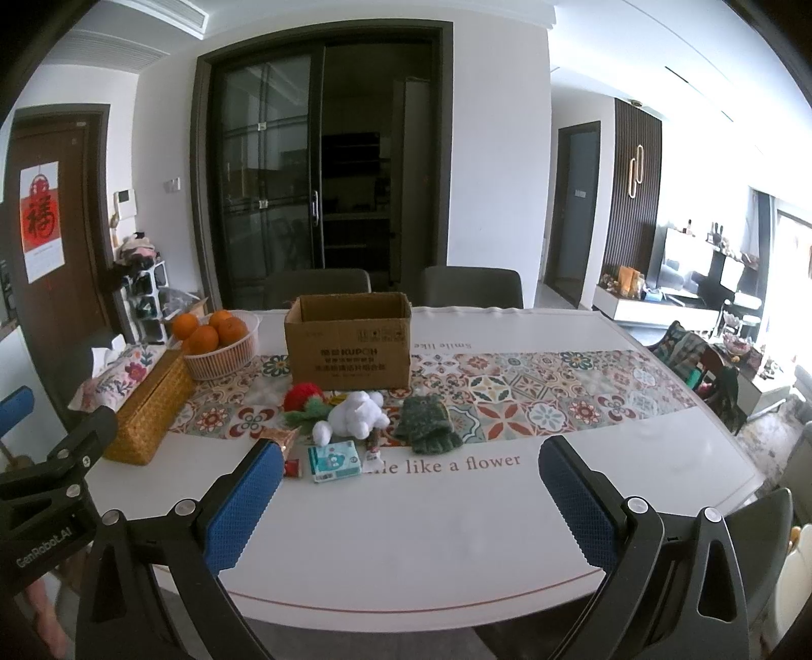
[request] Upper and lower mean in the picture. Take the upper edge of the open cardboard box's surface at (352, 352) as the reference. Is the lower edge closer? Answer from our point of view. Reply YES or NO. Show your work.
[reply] Normal (right, down, forward): [0.08, 0.45, -0.89]
Result: NO
